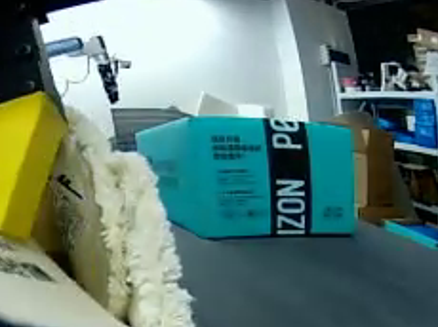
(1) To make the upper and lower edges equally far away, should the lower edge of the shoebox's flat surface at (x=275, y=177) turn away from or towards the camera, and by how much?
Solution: turn it 5° towards the camera
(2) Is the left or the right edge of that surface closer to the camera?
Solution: left
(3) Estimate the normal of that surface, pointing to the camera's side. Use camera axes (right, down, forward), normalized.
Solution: [0.37, 0.02, -0.93]
